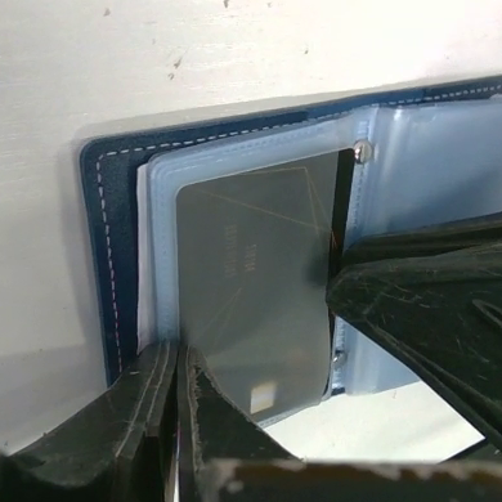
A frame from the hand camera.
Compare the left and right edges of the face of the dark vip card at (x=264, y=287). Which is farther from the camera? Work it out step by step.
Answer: Normal (right, down, forward): x=0.52, y=0.34, z=-0.78
Result: the right edge
